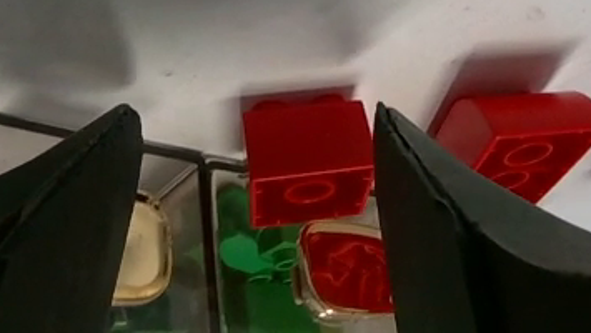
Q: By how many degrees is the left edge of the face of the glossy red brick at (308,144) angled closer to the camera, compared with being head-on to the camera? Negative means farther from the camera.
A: 6
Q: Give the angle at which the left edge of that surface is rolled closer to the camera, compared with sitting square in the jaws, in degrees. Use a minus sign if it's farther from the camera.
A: 3
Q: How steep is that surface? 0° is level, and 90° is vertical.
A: 88°.
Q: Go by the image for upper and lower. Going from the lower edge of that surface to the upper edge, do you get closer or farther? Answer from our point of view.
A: Farther.
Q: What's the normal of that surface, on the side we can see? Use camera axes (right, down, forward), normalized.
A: x=0.08, y=-0.40, z=-0.91
